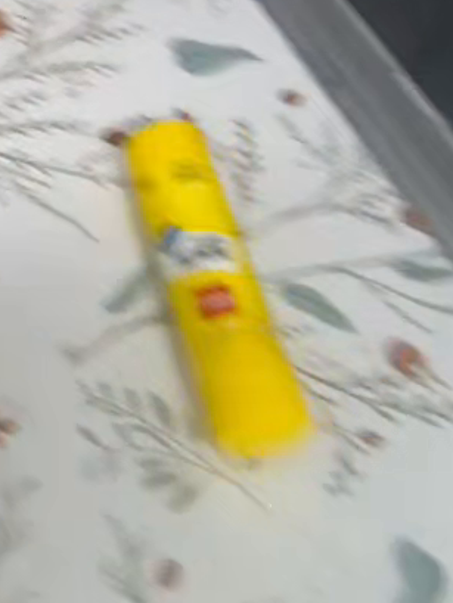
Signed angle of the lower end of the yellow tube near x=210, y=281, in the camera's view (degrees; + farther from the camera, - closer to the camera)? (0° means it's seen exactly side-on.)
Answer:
-27
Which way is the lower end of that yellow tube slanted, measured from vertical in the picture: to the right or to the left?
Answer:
right
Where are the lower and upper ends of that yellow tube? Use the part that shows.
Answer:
x=269, y=454 and x=156, y=122
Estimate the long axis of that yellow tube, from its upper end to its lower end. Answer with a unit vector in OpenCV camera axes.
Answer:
x=0.26, y=0.87, z=-0.42
